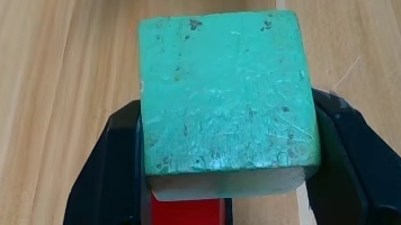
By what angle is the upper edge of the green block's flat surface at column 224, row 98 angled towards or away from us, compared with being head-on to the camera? 22 degrees away from us
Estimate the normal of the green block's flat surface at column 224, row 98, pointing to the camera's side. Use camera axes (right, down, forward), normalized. (0.01, -0.35, -0.94)
